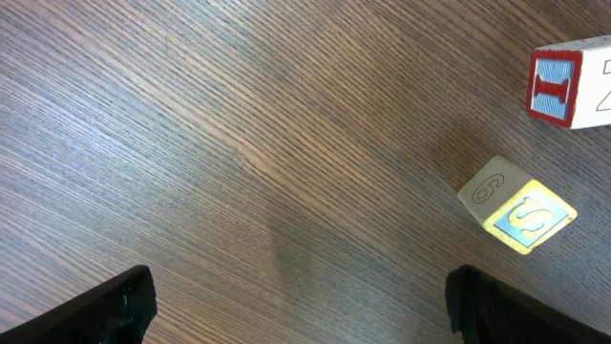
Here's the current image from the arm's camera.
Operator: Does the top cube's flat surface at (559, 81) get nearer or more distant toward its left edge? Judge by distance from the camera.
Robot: More distant
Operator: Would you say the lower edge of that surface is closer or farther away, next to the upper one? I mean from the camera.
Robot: Farther away
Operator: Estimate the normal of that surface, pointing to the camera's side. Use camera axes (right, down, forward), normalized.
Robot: [-0.98, 0.15, 0.12]
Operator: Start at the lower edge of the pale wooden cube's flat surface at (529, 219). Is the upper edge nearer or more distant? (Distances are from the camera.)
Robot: Nearer
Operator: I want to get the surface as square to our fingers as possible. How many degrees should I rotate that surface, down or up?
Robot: Turn it down by 2 degrees
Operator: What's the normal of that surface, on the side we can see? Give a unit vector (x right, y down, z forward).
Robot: [-0.13, 0.41, -0.90]
